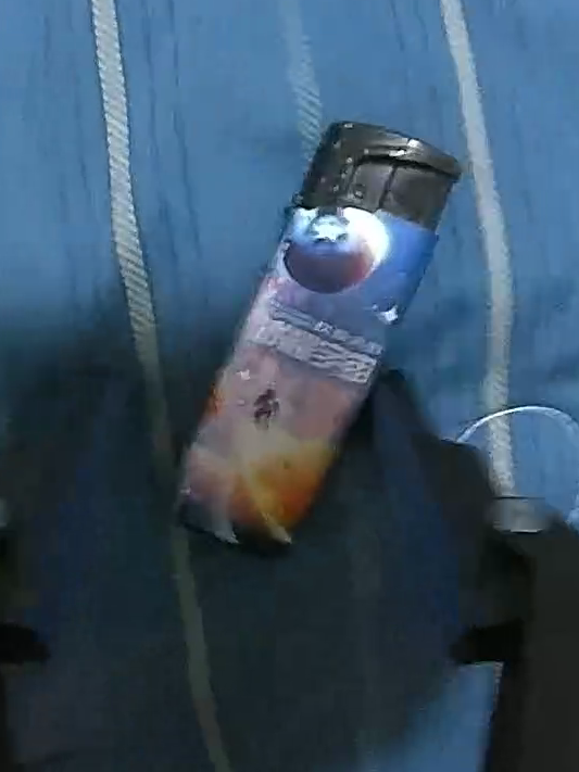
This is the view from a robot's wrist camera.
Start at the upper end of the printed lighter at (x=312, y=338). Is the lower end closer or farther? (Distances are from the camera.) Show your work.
Ends: lower (x=226, y=543); upper (x=391, y=129)
Axis, upper to lower (right, down, forward): x=-0.36, y=0.90, z=0.26
Result: farther
